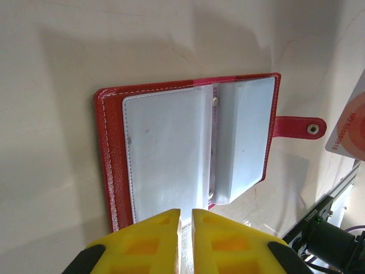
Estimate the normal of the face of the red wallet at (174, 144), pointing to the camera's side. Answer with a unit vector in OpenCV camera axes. (0.61, 0.28, -0.74)
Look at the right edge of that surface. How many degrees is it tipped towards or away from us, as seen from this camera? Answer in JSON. {"direction": "away", "degrees": 38}
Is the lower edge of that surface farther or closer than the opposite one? farther
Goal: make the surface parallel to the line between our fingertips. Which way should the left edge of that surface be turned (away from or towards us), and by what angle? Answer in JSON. {"turn": "away", "degrees": 38}
